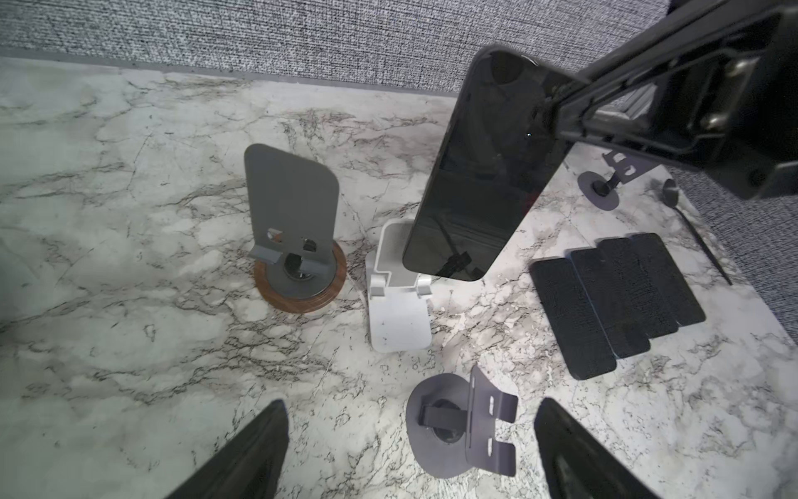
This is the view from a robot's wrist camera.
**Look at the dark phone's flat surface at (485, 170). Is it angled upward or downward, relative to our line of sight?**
Down.

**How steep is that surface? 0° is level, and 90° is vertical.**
75°.

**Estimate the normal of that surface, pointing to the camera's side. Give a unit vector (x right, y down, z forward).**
(-0.07, 0.69, -0.72)

